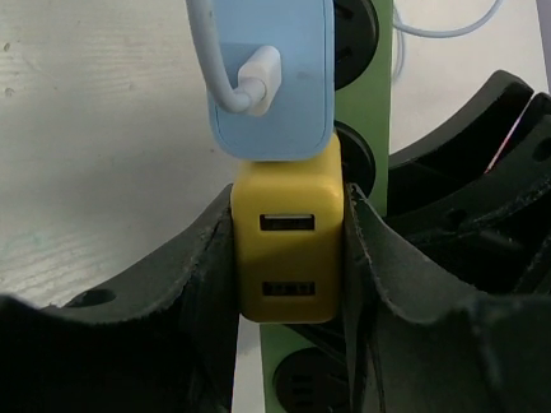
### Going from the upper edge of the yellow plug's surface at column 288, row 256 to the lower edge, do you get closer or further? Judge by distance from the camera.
Further

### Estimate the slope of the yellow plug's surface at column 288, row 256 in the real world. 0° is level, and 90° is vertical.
48 deg

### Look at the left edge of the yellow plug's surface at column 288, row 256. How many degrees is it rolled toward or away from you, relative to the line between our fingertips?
Toward by 1 deg

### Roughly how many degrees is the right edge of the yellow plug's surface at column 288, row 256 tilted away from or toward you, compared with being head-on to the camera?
Toward by 2 deg

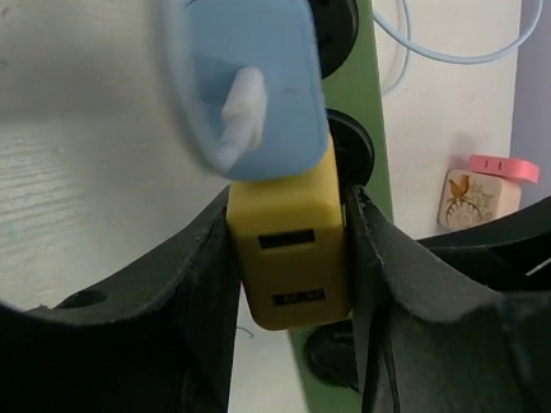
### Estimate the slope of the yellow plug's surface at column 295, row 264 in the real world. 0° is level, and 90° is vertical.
48 deg

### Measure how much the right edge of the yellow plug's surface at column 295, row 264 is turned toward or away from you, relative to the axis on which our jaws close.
Away by 4 deg

